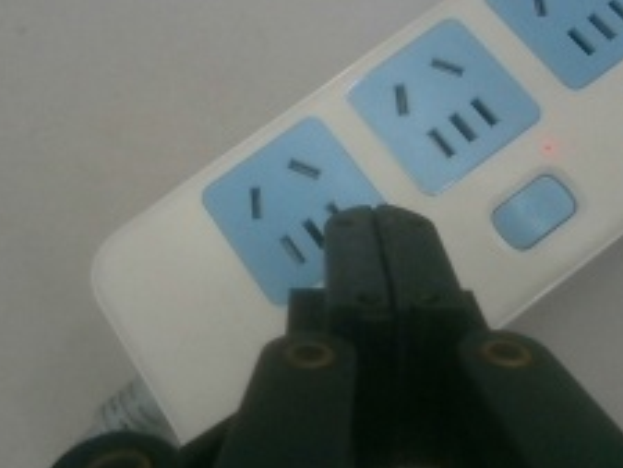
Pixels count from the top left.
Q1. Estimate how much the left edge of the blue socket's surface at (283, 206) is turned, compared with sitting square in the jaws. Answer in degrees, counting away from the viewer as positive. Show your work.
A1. Normal (right, down, forward): [-0.11, -0.22, -0.97]
Line between the fingertips: [1.00, 0.01, -0.01]
Result: 6

